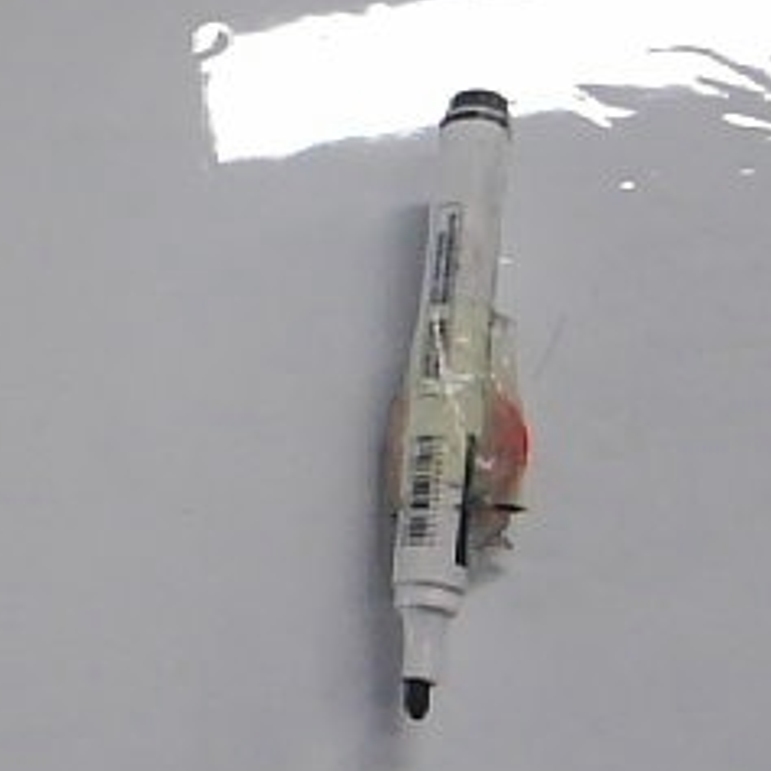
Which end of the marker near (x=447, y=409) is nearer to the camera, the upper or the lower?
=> the lower end
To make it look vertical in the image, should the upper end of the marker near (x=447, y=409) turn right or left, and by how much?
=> turn it left by 6 degrees
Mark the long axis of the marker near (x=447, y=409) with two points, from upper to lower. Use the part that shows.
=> (x=481, y=92) and (x=414, y=717)
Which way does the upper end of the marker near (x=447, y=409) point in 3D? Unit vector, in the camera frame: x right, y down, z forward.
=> (0.10, -0.94, 0.33)
